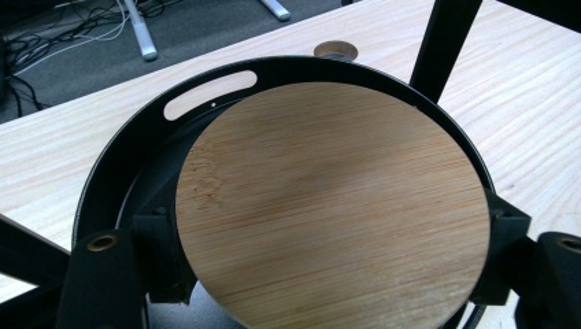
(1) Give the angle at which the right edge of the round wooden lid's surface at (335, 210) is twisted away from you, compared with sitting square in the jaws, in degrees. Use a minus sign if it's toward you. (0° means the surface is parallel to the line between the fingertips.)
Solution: 0
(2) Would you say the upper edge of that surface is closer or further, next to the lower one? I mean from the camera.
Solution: Further
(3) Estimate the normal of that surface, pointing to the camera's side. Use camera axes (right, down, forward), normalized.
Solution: (0.01, -0.50, -0.87)
